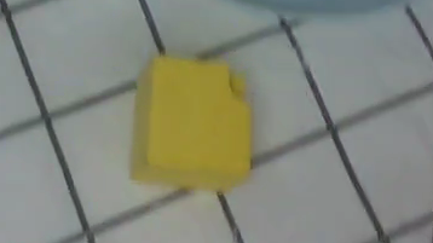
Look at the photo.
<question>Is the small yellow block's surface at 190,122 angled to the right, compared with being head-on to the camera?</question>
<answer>Yep</answer>
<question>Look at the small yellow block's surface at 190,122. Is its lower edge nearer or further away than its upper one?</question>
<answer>Nearer</answer>
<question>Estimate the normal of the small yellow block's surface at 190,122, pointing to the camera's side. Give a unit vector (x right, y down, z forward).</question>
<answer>[0.22, -0.23, -0.95]</answer>
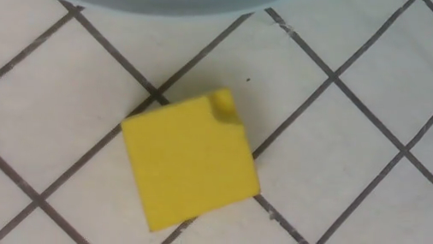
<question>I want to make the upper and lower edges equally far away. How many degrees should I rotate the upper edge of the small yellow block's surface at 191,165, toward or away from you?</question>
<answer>Turn it 4° away from me</answer>
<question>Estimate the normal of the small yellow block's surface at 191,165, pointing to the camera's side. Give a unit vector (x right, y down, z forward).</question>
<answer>[0.03, 0.02, -1.00]</answer>
